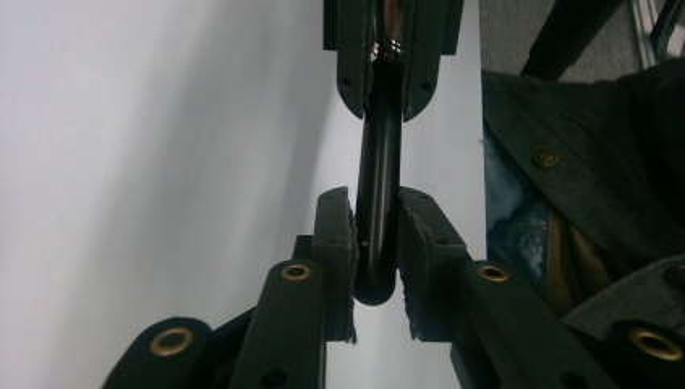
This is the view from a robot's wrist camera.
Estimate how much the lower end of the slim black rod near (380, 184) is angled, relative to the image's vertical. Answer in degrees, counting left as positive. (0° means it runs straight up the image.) 3
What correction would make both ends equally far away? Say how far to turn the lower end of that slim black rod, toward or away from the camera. turn it 7° away from the camera
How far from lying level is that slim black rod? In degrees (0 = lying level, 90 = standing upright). 14°
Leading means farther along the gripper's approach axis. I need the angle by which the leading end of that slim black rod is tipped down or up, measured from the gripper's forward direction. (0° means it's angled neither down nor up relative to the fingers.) 68° up
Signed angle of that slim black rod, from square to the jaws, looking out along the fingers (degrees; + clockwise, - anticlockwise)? 4
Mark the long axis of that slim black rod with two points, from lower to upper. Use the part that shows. (373, 304) and (387, 60)
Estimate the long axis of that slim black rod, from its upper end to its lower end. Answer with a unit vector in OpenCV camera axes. (-0.07, 1.00, -0.07)
